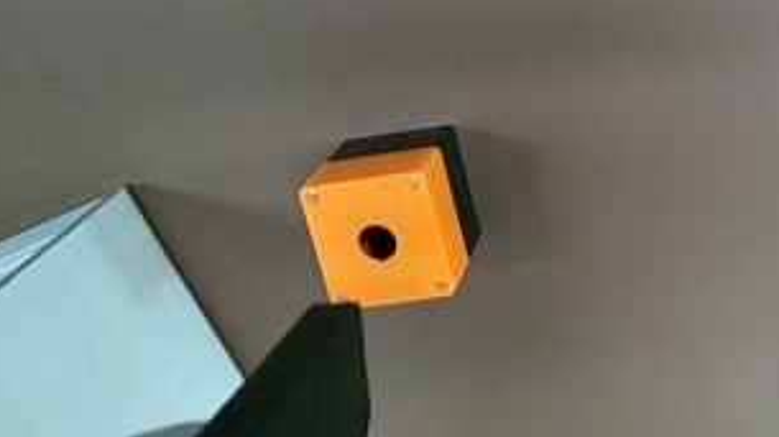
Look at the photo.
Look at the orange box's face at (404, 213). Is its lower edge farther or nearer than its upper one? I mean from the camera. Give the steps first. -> Normal (right, down, forward): x=-0.31, y=0.47, z=-0.83
Result: farther
